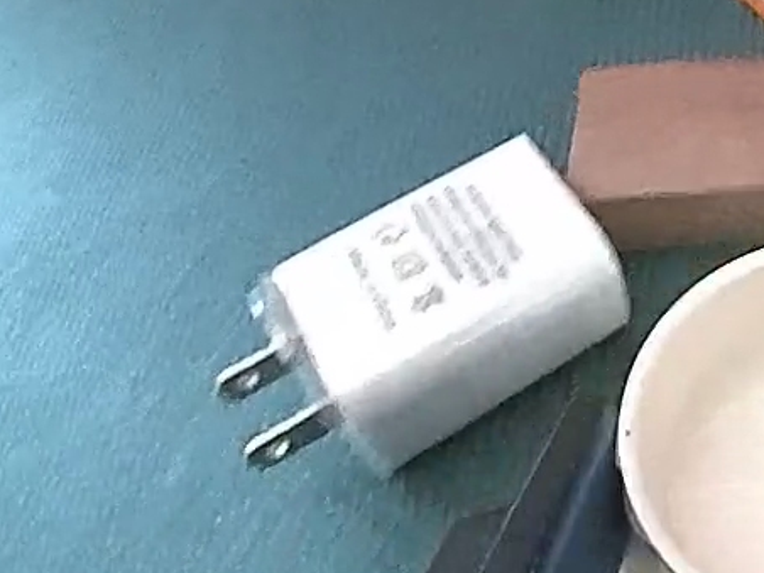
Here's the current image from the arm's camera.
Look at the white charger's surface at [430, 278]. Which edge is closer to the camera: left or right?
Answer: Right.
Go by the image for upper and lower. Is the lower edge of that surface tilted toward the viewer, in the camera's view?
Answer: Yes.
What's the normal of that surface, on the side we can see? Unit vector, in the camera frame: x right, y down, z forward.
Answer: x=-0.28, y=-0.55, z=-0.79
